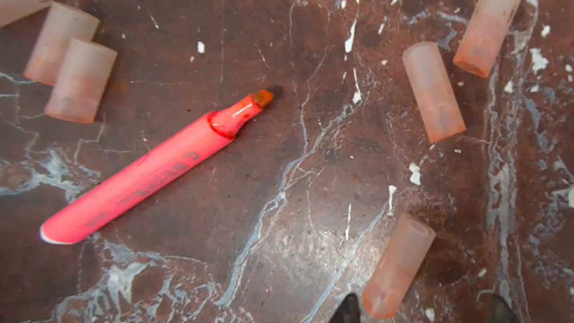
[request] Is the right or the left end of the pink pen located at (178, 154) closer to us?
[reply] The right end
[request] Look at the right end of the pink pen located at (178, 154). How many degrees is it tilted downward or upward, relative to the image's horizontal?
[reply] Upward by 34°
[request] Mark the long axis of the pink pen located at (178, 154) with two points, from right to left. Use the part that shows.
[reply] (271, 92) and (47, 242)
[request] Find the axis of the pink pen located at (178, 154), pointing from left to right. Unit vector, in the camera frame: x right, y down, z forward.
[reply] (0.75, -0.48, -0.46)
